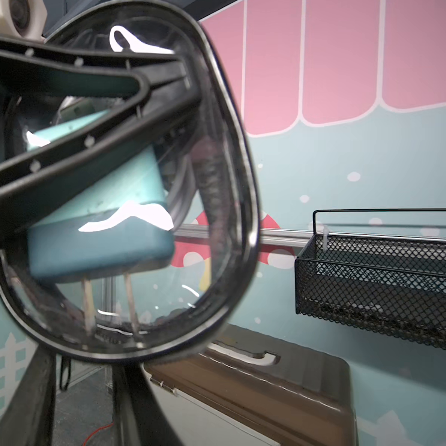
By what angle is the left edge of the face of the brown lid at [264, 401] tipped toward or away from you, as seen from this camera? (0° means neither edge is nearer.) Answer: 17 degrees away from me
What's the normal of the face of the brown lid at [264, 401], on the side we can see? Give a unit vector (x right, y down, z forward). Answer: x=-0.29, y=0.06, z=-0.95
